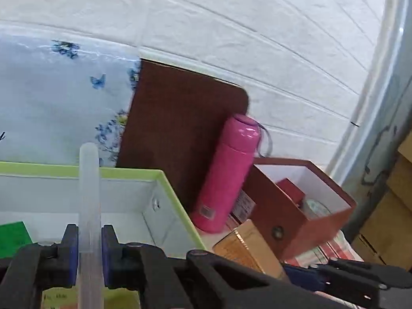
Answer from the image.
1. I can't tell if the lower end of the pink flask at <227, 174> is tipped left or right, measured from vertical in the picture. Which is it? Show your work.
Ends: lower <205, 232>; upper <245, 115>
Result: left
